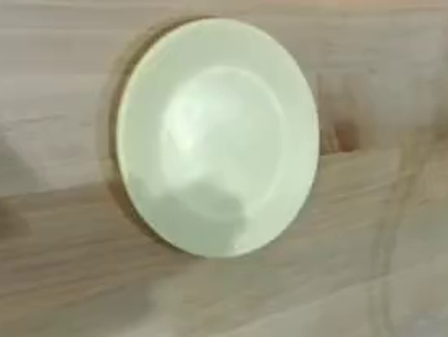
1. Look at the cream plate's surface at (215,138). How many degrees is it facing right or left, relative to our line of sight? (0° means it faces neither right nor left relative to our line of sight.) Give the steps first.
Normal (right, down, forward): (0.50, 0.12, -0.86)
Result: right by 30°
